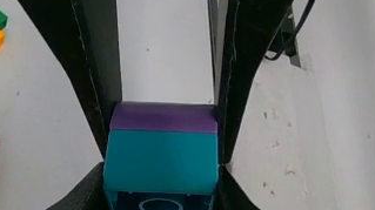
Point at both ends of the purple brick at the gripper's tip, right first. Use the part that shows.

x=217, y=119 and x=111, y=116

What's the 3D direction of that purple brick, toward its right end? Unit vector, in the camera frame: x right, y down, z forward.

(1.00, 0.03, -0.01)

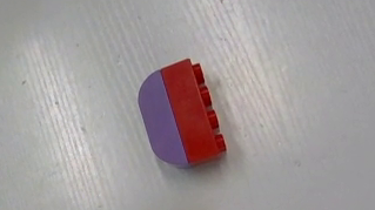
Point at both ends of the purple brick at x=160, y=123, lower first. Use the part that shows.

x=175, y=169 and x=145, y=75

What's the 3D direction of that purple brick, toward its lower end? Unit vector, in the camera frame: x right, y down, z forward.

(0.32, 0.92, -0.21)

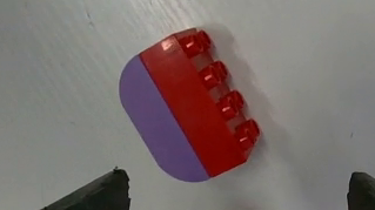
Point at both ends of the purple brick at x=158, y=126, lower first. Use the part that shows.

x=193, y=187 and x=122, y=63

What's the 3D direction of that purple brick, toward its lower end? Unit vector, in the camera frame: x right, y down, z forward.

(0.48, 0.87, 0.09)

